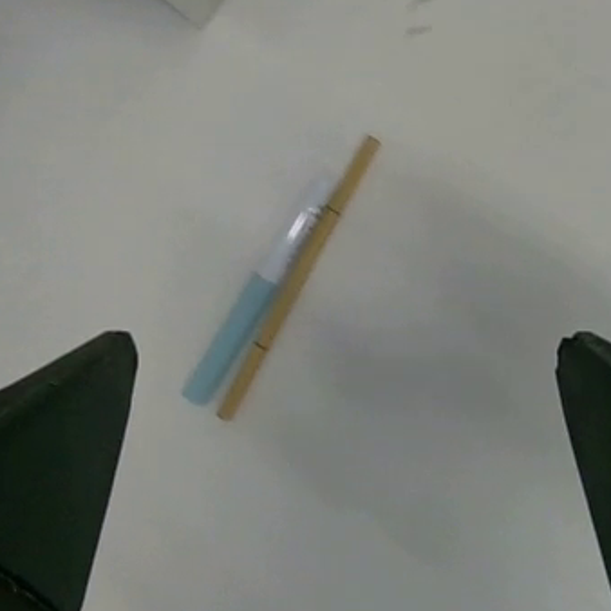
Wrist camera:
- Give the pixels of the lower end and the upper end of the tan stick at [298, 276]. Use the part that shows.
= [222, 419] and [373, 137]
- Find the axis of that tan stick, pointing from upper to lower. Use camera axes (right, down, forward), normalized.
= [-0.47, 0.88, 0.09]
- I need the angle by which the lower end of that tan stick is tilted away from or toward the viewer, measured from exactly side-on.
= away by 3°
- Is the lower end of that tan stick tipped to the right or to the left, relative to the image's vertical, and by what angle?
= left by 28°
